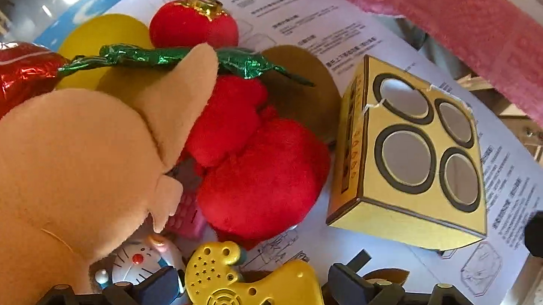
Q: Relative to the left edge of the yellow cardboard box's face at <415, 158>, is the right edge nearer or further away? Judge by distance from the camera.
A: further away
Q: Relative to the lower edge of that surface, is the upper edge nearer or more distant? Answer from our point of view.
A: more distant
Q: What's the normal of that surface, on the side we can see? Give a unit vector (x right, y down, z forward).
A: [0.09, -0.37, -0.93]
